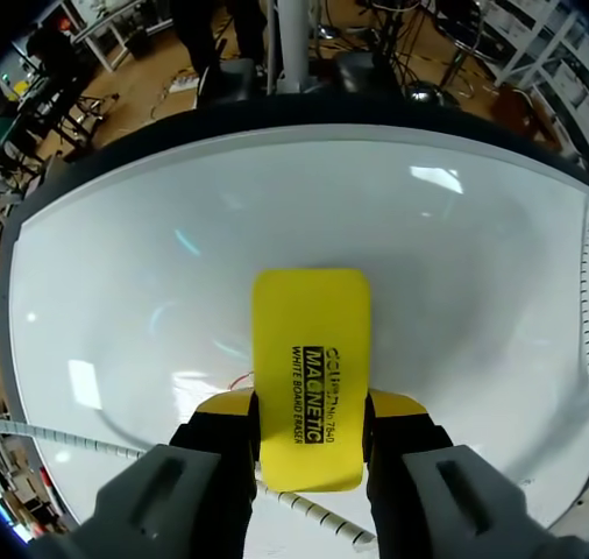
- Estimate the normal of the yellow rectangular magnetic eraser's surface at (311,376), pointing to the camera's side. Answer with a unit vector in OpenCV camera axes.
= x=-0.07, y=-0.14, z=-0.99
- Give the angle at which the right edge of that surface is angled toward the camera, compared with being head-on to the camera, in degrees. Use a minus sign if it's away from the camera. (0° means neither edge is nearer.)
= 0
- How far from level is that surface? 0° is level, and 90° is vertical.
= 0°
